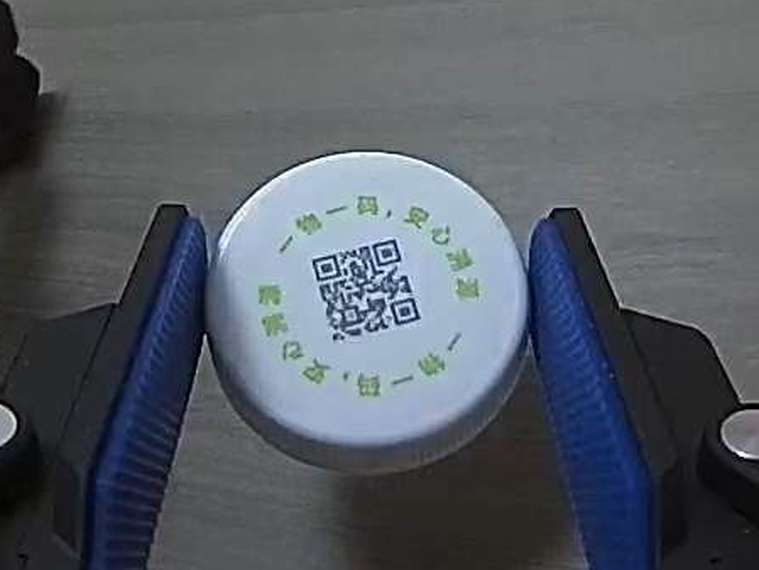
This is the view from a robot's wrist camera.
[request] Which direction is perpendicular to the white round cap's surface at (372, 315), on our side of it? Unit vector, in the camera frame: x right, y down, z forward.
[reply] [-0.04, -0.36, -0.93]
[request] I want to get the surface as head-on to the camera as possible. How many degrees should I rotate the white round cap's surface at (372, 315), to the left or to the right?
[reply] Turn it right by 3 deg.
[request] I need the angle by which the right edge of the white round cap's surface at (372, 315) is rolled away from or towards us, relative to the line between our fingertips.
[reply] Towards by 3 deg.
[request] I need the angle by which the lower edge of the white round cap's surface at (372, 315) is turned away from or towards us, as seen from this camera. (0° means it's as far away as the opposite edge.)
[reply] Towards by 20 deg.
